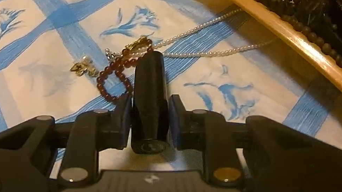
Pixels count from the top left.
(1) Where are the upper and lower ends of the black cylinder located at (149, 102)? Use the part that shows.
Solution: (151, 50) and (148, 154)
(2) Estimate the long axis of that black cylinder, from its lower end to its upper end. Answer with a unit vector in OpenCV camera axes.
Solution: [-0.04, -0.72, 0.69]
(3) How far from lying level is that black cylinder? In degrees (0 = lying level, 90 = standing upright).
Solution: 12 degrees.
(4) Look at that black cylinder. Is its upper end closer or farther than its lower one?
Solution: Farther.
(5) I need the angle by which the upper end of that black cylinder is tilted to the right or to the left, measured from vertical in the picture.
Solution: 2 degrees to the right.
